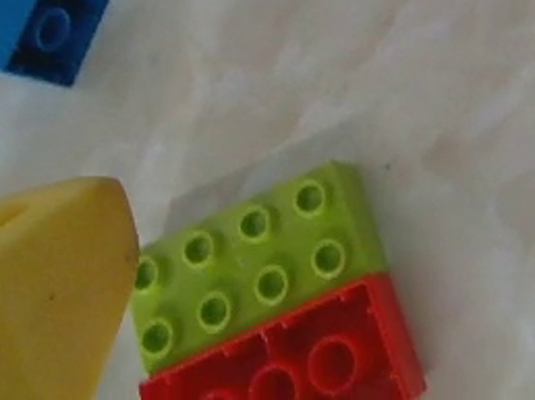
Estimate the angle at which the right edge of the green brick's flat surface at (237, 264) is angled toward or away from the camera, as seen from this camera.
toward by 24 degrees
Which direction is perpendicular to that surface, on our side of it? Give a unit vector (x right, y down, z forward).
(-0.38, -0.04, -0.93)
